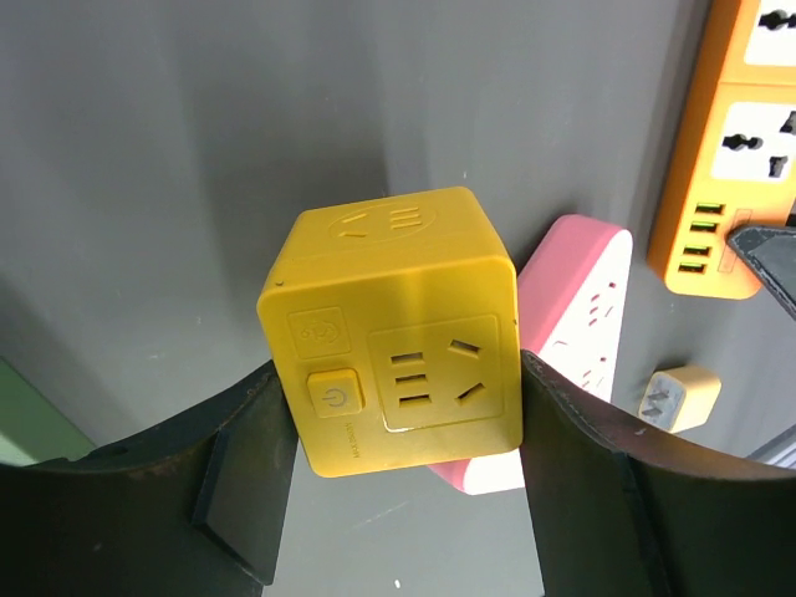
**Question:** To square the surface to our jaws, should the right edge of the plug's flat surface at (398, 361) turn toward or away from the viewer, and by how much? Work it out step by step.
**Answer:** Normal (right, down, forward): [0.05, 0.41, -0.91]
Line between the fingertips: [1.00, 0.00, -0.03]
Result: Turn it 4° toward the viewer.

